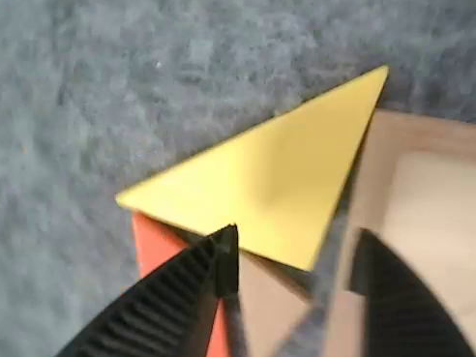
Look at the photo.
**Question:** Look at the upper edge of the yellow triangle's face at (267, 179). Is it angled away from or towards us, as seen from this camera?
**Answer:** towards

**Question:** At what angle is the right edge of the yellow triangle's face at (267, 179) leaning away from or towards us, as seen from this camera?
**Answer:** 6° towards

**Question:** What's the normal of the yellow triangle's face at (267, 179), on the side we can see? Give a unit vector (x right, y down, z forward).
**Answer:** (-0.17, 0.23, -0.96)

